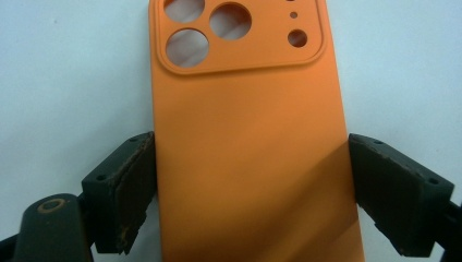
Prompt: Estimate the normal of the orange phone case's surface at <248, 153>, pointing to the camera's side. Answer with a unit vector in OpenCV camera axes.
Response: (0.00, -0.12, -0.99)

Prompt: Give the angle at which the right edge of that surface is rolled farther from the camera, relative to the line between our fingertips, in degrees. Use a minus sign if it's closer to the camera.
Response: 0

